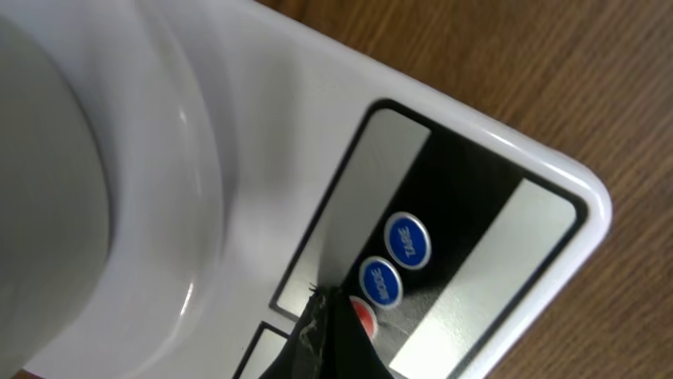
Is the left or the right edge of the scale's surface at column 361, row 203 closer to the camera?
the right edge
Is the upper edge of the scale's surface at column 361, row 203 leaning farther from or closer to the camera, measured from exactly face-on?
closer to the camera
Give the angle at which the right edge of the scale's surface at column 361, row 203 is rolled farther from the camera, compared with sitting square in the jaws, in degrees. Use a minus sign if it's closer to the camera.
-13
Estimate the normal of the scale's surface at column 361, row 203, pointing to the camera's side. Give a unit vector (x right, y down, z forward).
(-0.23, 0.23, -0.95)
